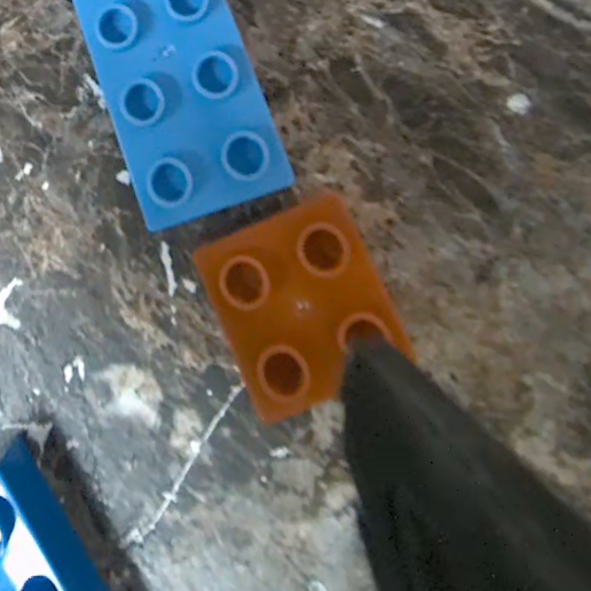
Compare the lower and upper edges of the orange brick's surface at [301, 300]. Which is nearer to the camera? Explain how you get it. Normal (right, down, forward): (0.03, 0.20, -0.98)
Result: upper
